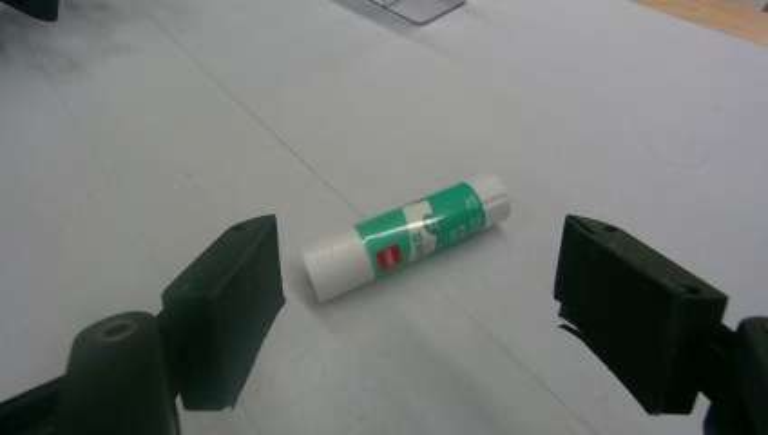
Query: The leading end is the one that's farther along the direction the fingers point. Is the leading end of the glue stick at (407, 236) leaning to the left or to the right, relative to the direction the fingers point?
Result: right
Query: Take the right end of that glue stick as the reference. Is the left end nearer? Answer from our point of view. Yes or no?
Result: yes
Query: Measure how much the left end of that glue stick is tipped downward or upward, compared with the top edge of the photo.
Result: down by 24°
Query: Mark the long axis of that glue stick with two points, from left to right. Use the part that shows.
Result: (310, 279) and (506, 192)
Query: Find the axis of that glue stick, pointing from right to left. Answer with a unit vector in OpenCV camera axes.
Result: x=-0.90, y=0.39, z=-0.20
